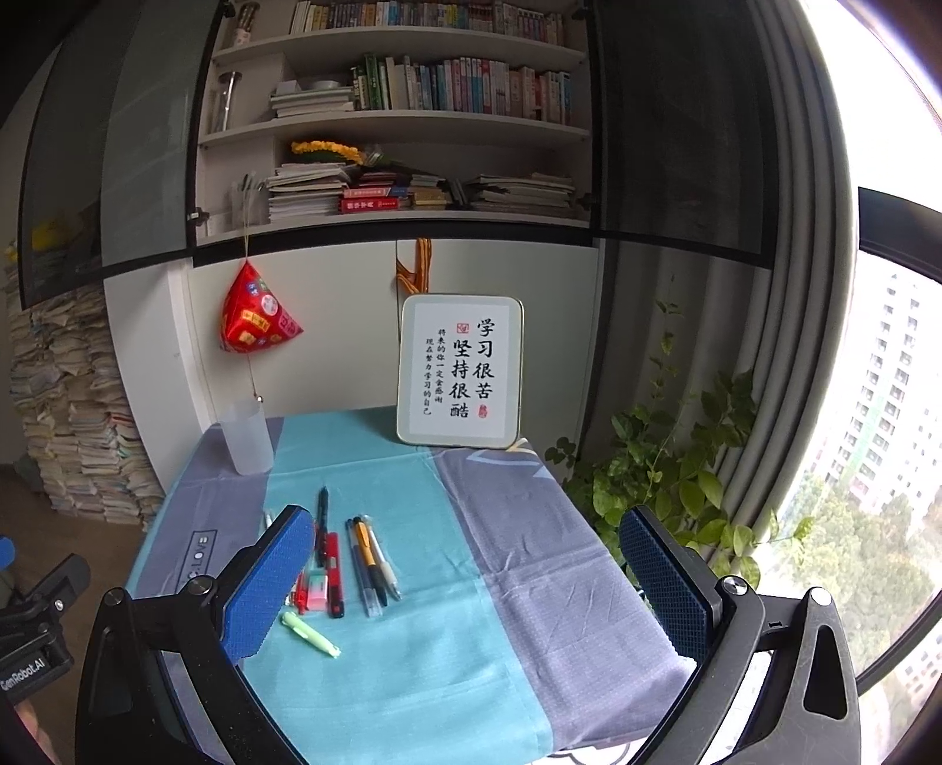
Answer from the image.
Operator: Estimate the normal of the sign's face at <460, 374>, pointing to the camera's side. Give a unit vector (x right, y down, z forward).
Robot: (-0.04, -0.04, -1.00)
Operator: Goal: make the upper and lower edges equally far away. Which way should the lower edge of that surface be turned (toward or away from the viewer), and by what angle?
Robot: turn it away from the viewer by 3 degrees
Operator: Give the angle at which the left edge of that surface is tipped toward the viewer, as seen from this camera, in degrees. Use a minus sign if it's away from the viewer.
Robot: -4
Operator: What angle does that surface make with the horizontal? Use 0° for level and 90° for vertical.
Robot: 65 degrees
